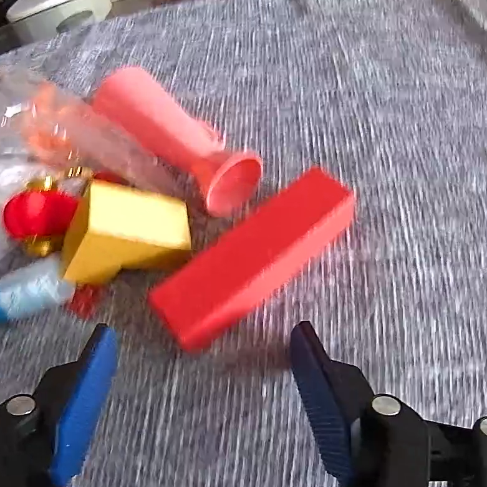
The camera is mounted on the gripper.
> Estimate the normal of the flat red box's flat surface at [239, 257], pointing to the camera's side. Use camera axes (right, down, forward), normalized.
x=-0.13, y=-0.49, z=-0.86
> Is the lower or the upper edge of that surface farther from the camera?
the upper edge
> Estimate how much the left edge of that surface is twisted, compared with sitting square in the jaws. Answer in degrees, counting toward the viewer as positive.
-13
